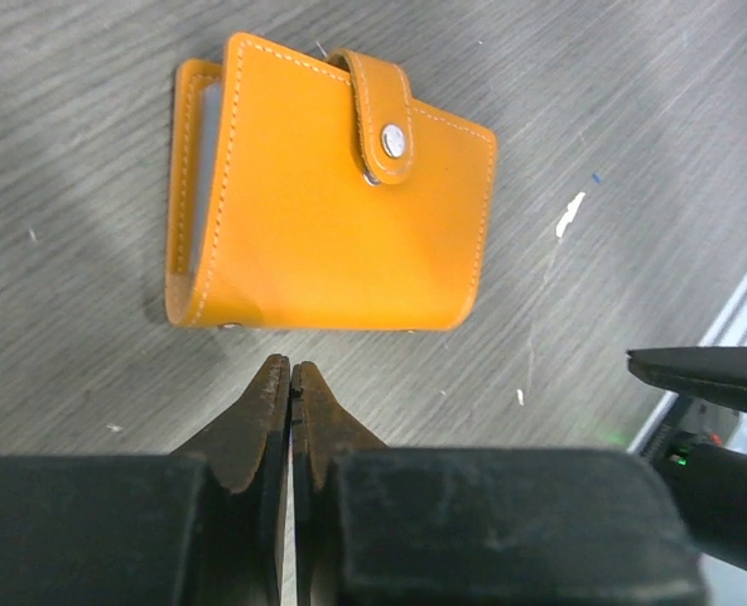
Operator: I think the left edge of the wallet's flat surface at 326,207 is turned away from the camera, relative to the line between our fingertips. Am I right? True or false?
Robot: False.
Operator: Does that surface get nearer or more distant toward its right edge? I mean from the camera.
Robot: More distant.
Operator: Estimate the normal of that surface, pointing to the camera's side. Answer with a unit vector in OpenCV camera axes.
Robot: (0.63, 0.12, -0.77)
